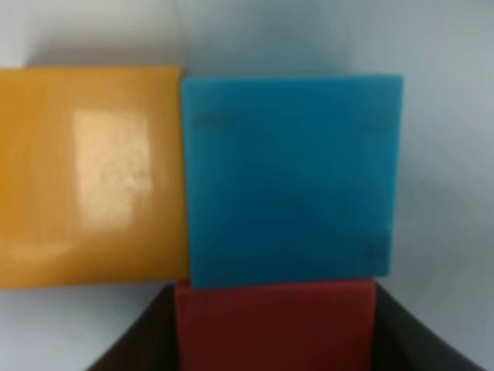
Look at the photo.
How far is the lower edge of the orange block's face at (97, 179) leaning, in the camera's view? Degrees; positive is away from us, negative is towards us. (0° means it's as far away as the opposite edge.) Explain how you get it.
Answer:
Normal (right, down, forward): [0.05, 0.20, -0.98]
Result: 11
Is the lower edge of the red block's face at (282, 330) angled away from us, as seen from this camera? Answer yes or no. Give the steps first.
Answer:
Normal (right, down, forward): [0.07, 0.27, -0.96]
Result: Yes.
